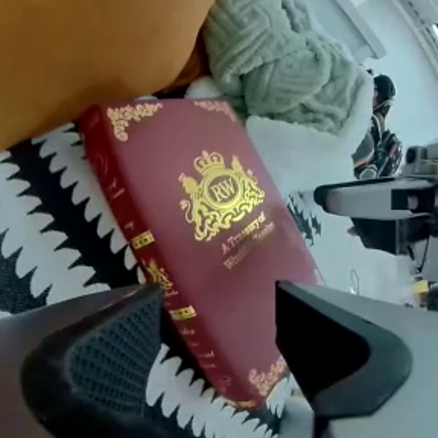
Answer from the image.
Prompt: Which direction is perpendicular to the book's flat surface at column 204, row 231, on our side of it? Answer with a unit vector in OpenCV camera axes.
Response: x=0.59, y=-0.21, z=-0.78

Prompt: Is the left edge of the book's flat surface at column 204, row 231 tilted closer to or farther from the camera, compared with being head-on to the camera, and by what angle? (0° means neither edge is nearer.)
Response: 33 degrees closer

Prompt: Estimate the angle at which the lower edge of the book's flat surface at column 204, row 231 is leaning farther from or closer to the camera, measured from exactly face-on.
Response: 11 degrees closer

